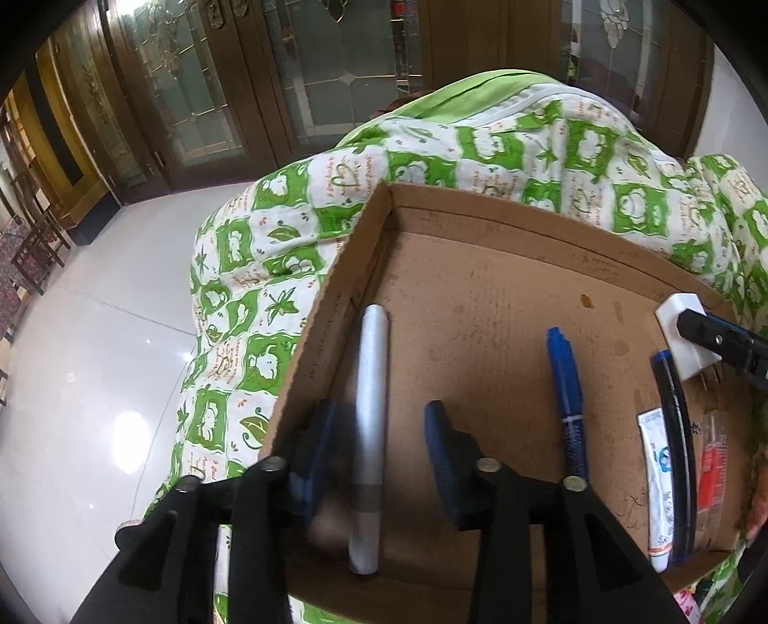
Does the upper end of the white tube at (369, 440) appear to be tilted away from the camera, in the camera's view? Yes.
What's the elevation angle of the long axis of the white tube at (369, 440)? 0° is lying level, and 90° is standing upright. 1 degree.
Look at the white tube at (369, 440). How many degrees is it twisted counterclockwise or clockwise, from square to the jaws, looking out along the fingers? 2 degrees clockwise.
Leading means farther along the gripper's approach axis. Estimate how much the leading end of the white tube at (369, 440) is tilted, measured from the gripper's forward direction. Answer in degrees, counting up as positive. 46
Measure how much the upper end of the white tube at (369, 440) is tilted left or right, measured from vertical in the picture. 2 degrees right.
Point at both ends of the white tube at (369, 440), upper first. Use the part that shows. (375, 305) and (364, 574)
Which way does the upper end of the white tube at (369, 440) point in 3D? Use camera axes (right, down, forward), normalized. (0.02, -0.85, 0.53)
